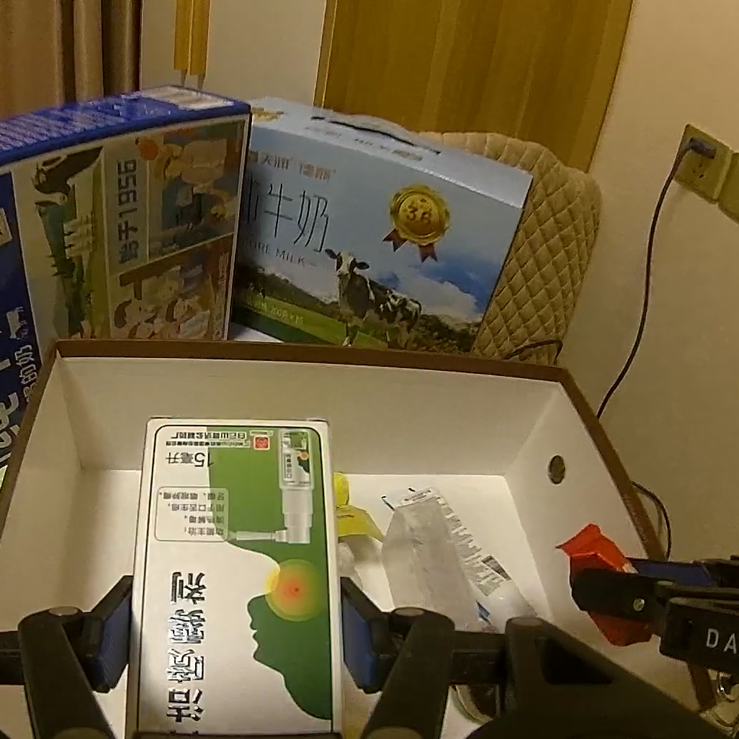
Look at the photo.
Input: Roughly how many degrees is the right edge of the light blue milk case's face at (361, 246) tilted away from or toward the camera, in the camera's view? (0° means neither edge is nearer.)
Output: 21° toward
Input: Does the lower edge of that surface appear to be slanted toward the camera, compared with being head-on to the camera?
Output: no
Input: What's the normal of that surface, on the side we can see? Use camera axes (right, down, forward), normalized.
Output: x=-0.35, y=0.50, z=-0.80
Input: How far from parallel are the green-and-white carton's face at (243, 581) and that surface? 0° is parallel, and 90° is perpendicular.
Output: 76°
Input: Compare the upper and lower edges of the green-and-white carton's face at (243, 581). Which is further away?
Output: upper
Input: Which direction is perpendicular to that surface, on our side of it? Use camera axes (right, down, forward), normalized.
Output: x=0.22, y=-0.60, z=-0.77
